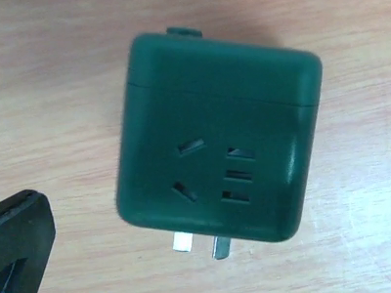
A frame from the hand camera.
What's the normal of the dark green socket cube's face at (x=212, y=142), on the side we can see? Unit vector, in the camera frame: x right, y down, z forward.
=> (-0.10, 0.27, -0.96)
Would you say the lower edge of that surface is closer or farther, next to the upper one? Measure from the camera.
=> farther
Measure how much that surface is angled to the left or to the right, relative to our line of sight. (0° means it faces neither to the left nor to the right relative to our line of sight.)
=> 3° to the left
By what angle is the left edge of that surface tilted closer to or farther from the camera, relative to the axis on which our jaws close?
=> 0°
